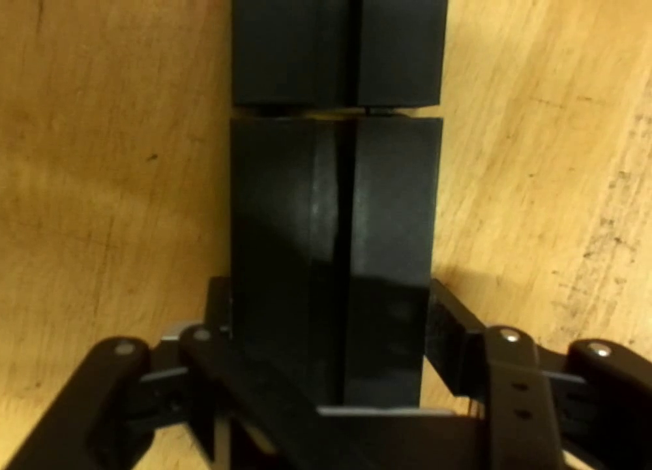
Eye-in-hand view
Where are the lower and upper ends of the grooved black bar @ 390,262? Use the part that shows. 376,409 and 404,116
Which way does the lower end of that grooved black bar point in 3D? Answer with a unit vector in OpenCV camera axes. (-0.06, 0.98, 0.21)
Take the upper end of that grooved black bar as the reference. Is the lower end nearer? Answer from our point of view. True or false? false
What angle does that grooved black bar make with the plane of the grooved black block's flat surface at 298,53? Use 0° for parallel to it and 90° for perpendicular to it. 2 degrees
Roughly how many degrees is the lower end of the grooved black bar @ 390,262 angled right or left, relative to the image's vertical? 5 degrees left
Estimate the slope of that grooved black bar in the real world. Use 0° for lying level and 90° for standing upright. 2 degrees
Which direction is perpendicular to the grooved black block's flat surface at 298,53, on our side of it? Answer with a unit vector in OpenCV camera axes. (0.17, 0.18, -0.97)
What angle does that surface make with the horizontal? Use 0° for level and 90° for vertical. 3 degrees
